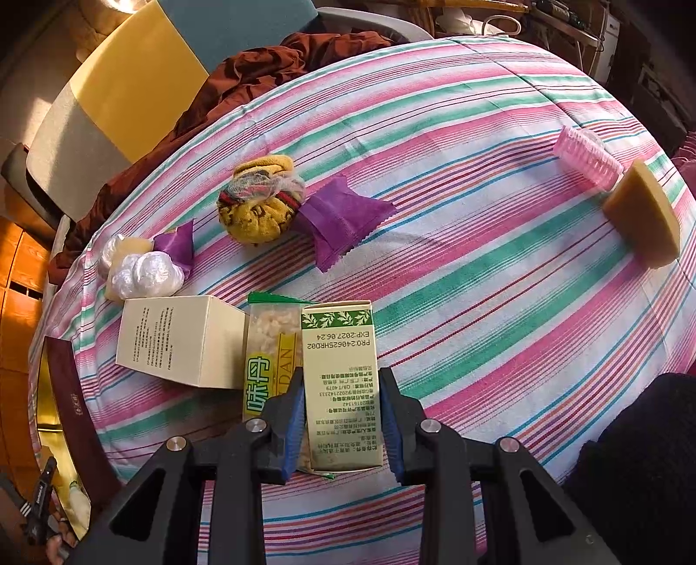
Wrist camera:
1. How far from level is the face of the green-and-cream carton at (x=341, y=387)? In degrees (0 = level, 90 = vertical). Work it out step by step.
Normal (right, down, forward): x=-0.02, y=-0.32, z=-0.95
Up: x=-0.22, y=-0.34, z=-0.91
Result: 11°
